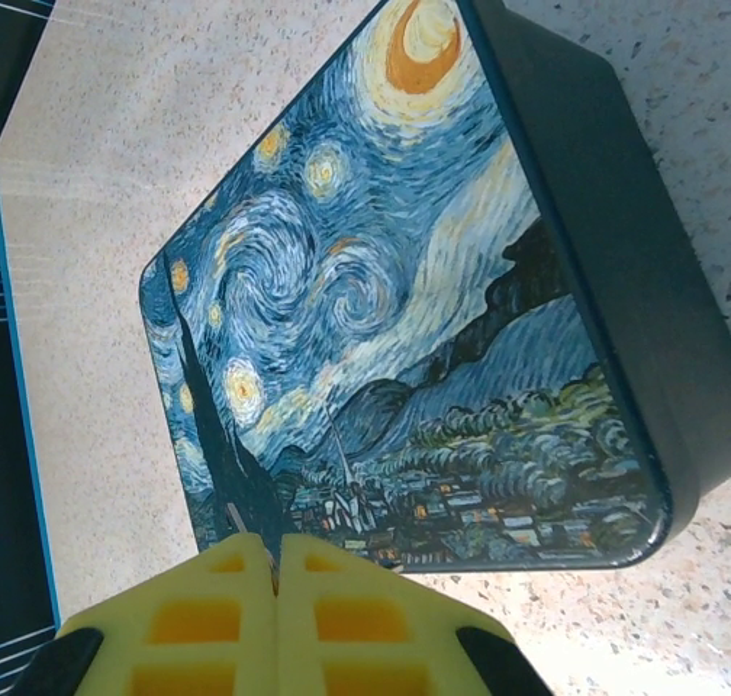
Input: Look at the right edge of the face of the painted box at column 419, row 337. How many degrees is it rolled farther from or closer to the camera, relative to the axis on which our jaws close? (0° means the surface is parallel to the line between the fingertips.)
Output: closer by 52 deg
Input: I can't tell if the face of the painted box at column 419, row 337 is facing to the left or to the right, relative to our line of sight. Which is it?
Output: left
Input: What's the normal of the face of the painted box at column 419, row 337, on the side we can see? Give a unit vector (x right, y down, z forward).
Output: x=-0.68, y=0.09, z=-0.73
